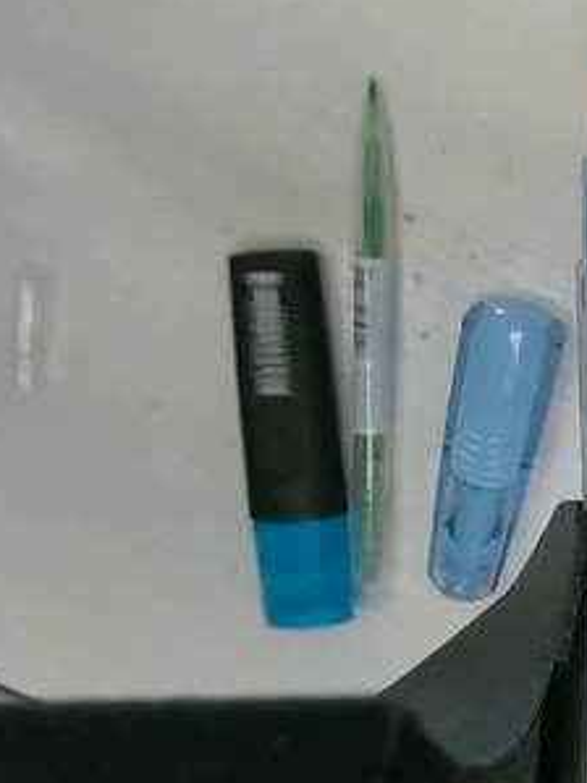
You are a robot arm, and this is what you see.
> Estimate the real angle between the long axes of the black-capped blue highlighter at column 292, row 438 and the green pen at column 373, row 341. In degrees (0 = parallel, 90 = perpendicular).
6°
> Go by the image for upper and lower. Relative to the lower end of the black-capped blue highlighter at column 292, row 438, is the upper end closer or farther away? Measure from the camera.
closer
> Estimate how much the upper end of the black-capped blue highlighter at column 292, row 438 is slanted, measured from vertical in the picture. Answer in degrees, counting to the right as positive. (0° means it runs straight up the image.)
-6
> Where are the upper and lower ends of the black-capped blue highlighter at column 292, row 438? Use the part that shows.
column 274, row 250 and column 312, row 628
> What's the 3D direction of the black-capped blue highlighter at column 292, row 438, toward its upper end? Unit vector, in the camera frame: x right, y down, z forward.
x=-0.09, y=-0.98, z=-0.16
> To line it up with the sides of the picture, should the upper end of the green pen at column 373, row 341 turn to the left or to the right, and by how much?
0°
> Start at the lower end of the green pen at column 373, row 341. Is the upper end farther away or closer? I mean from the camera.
closer
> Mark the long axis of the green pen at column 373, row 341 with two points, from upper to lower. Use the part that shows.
column 375, row 79 and column 373, row 598
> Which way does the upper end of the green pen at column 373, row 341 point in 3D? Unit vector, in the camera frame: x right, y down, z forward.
x=-0.01, y=-0.97, z=-0.24
